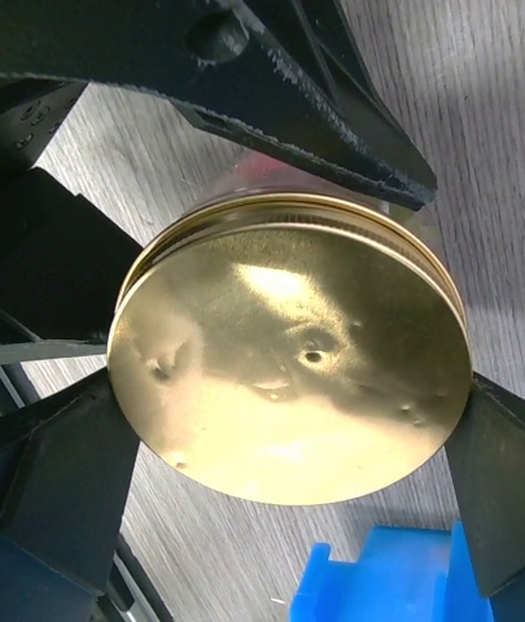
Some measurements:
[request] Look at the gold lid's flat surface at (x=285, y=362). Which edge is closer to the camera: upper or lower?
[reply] Upper
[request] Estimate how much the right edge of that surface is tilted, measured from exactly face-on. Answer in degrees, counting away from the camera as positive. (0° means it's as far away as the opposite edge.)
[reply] -6
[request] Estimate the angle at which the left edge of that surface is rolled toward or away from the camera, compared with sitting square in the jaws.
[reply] 3 degrees away
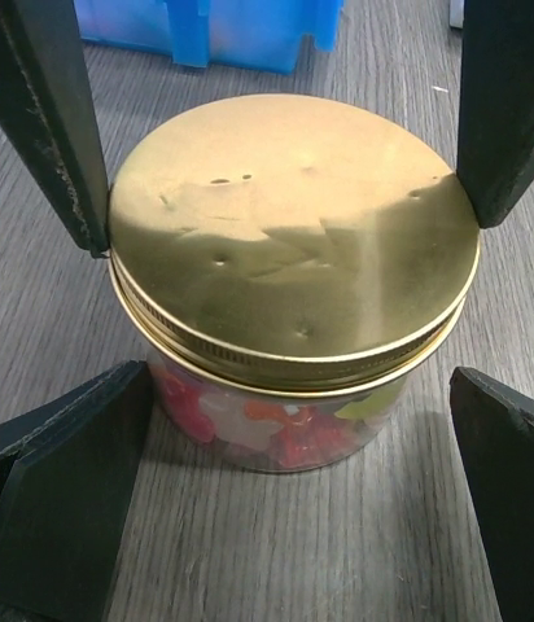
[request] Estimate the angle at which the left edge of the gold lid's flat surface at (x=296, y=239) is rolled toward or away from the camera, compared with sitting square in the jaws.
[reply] 6 degrees toward
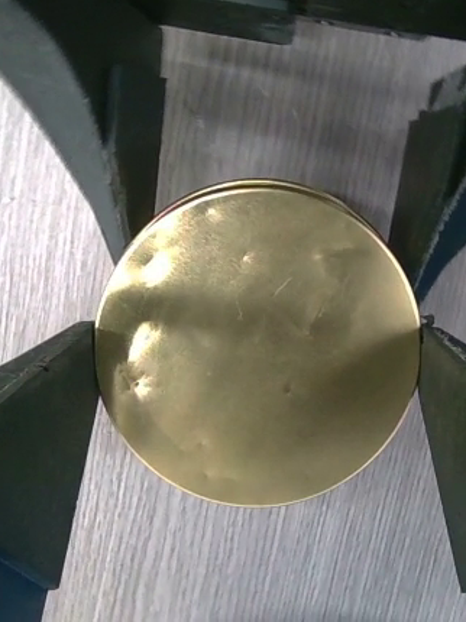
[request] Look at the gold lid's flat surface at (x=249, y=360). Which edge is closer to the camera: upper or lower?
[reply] Upper
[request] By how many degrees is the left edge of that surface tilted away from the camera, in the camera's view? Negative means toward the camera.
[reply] 1
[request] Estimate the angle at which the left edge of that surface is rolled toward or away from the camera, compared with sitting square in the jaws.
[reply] 1 degree toward
